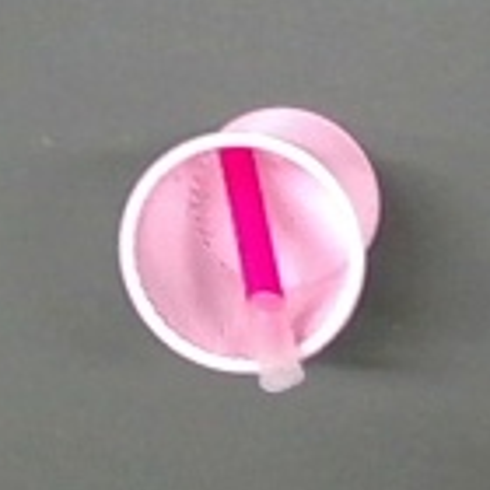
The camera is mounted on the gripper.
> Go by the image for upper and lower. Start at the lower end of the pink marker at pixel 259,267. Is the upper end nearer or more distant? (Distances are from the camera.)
more distant
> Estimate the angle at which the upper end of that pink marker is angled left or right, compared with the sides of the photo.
11° left
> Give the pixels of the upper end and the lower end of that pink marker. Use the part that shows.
235,146 and 283,390
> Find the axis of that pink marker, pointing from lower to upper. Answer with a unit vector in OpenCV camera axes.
(-0.14, -0.75, 0.65)
